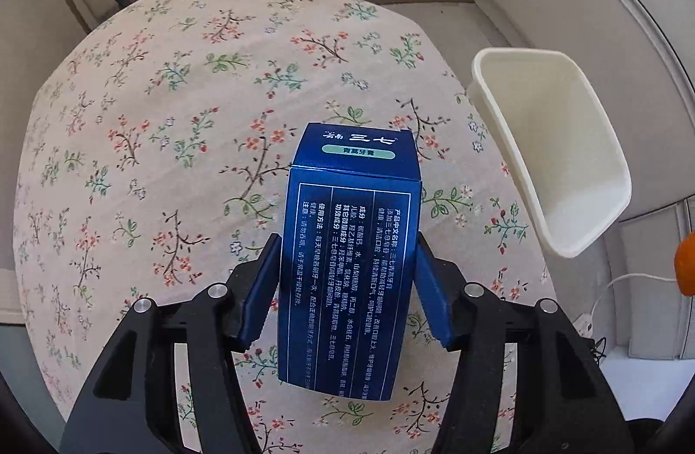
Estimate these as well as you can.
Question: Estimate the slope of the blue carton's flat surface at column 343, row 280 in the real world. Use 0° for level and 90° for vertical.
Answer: 11 degrees

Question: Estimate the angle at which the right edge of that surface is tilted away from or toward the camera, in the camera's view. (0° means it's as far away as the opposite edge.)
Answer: 3 degrees toward

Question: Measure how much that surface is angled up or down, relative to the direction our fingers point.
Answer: 24 degrees up

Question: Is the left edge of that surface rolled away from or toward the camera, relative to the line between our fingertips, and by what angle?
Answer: 3 degrees away

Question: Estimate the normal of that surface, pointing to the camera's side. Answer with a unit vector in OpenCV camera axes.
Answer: [-0.04, 0.05, -1.00]

